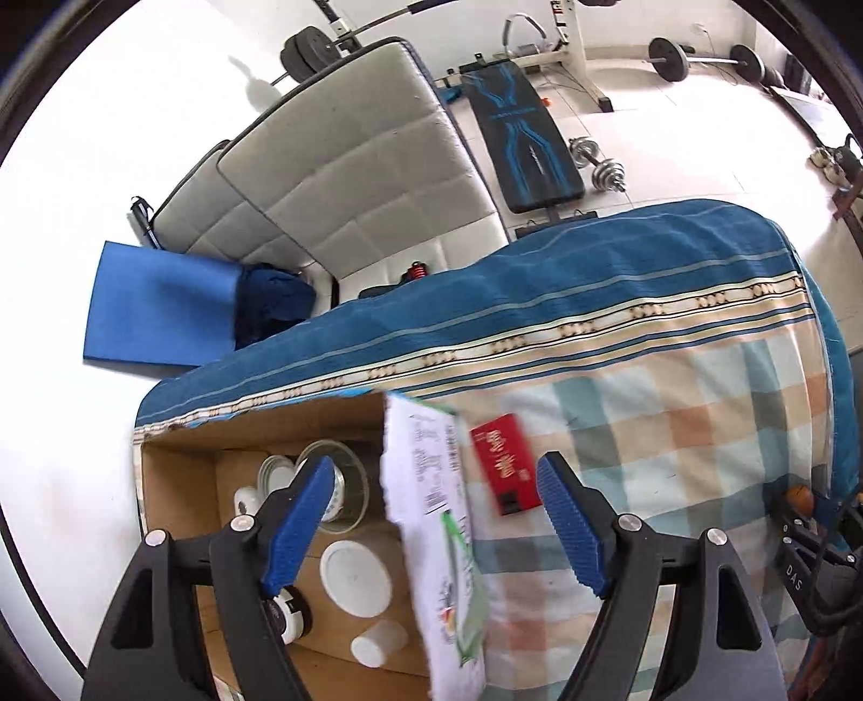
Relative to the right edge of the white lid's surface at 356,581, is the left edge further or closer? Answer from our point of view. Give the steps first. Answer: Normal (right, down, forward): (-0.40, -0.28, -0.88)
Result: further
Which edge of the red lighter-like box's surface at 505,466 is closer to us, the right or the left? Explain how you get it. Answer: Normal (right, down, forward): (-0.42, -0.22, -0.88)
Result: right
